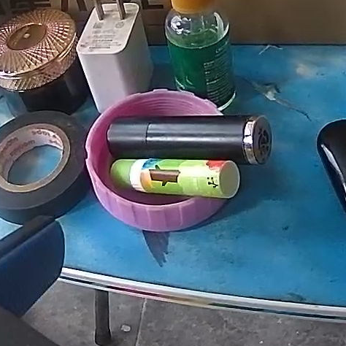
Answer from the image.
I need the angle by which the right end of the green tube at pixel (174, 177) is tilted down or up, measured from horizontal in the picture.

3° down.

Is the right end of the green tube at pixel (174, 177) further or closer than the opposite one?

Closer.

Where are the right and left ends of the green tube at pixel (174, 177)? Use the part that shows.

(239, 180) and (110, 172)

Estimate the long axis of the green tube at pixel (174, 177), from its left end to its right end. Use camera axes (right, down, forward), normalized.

x=0.79, y=0.04, z=-0.61

